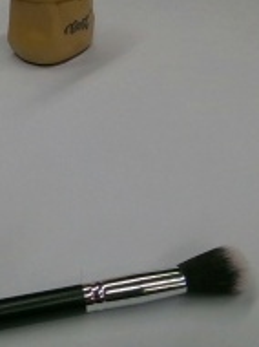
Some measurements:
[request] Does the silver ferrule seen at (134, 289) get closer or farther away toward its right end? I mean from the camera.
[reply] farther away
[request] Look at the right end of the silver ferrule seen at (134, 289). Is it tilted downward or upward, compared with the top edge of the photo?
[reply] up
